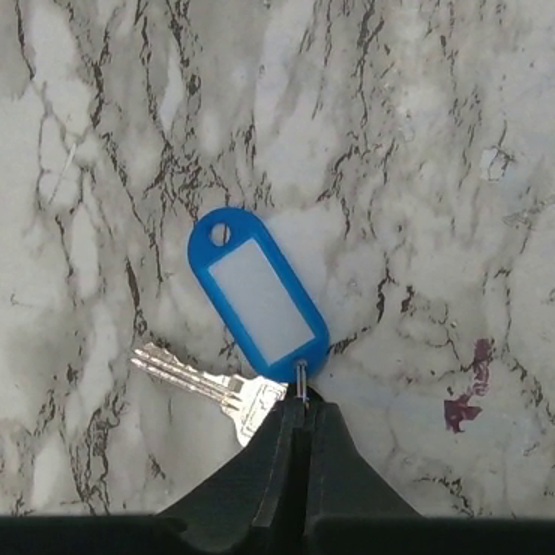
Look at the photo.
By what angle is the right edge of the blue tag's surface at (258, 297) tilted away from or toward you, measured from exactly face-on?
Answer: Toward by 15°.
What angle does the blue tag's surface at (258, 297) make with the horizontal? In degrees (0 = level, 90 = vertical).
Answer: 4°.
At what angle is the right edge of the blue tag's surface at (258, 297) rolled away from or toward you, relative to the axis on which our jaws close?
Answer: Toward by 8°.
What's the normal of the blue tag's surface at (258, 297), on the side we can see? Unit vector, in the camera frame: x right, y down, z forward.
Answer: [-0.23, -0.02, -0.97]
